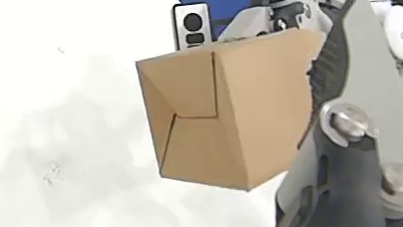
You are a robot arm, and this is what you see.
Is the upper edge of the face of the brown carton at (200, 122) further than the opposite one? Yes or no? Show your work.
Normal (right, down, forward): x=-0.73, y=0.15, z=-0.67
Result: No
